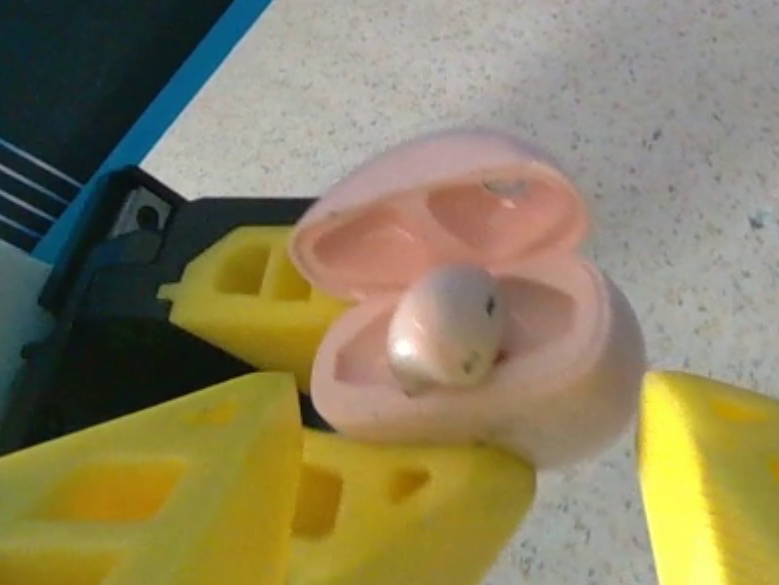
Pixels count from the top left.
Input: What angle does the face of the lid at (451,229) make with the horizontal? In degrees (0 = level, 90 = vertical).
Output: 67 degrees.
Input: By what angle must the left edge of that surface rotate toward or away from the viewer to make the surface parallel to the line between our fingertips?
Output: Turn it toward the viewer by 12 degrees.
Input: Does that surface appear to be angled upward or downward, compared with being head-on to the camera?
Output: Down.
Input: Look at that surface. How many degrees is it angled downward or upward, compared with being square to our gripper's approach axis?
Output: Down by 5 degrees.
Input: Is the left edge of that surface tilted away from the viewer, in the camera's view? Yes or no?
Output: Yes.
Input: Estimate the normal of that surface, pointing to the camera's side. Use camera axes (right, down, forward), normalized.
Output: [-0.28, 0.67, -0.69]
